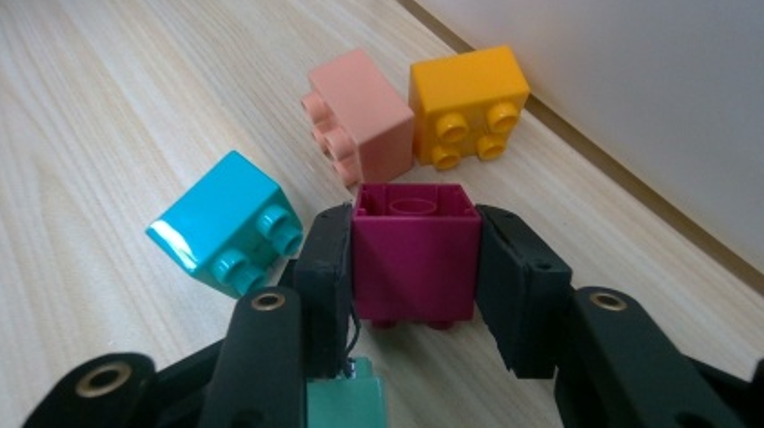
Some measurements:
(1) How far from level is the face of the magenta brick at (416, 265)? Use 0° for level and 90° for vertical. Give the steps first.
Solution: Normal (right, down, forward): [0.01, 0.21, -0.98]
Up: [-0.03, -0.39, -0.92]
Result: 35°
